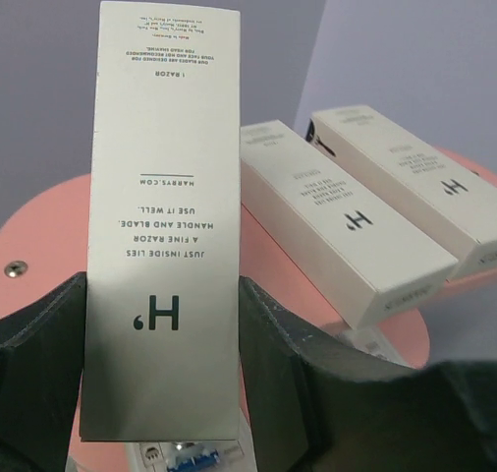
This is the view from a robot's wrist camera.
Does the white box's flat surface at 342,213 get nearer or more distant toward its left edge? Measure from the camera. nearer
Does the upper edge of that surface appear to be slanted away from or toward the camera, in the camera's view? away
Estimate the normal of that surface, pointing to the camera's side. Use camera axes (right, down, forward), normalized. (0.13, -0.72, -0.68)
